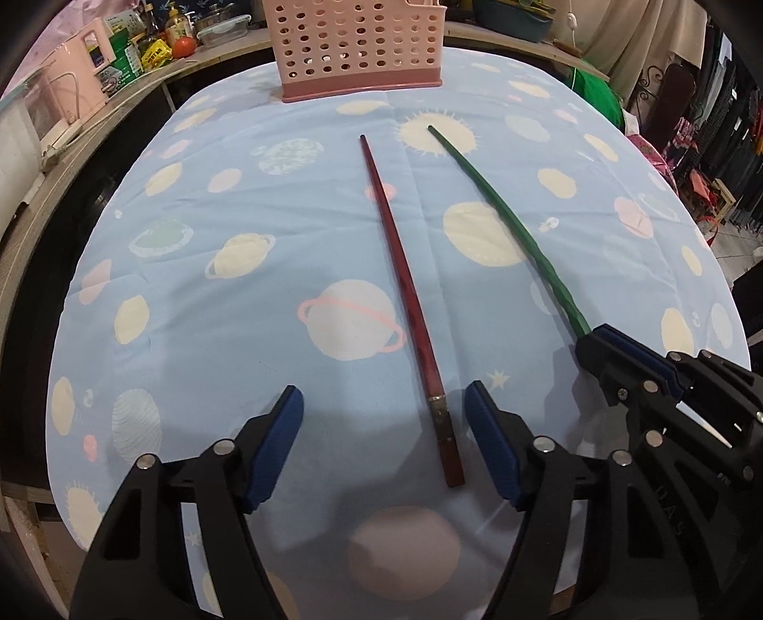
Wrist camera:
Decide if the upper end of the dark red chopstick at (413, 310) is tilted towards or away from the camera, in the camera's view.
Away.
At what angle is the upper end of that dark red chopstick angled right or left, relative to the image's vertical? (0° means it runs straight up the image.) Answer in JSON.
{"direction": "left", "degrees": 15}
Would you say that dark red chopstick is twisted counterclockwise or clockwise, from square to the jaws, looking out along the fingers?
Counterclockwise.
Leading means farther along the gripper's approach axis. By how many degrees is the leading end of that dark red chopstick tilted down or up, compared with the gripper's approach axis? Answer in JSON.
{"direction": "up", "degrees": 48}
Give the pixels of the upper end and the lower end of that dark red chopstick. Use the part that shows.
(361, 135) and (457, 486)
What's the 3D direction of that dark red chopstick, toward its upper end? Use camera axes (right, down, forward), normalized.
[-0.19, -0.88, 0.43]
